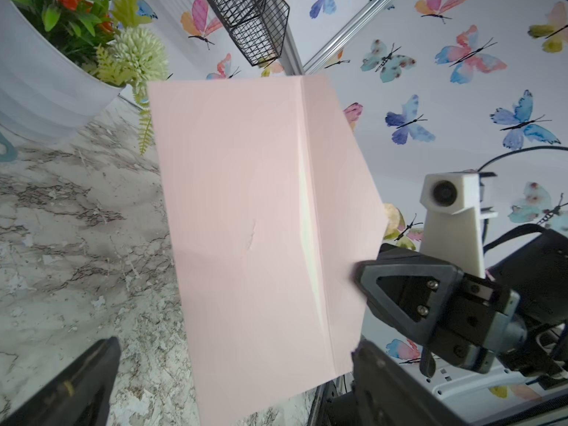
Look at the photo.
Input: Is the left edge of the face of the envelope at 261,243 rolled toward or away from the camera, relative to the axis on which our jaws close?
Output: toward
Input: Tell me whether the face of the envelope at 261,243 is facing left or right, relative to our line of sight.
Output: right
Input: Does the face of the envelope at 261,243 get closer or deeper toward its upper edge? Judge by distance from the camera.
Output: closer
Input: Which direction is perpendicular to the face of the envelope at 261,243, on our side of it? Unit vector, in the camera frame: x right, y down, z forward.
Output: (0.56, 0.09, -0.82)
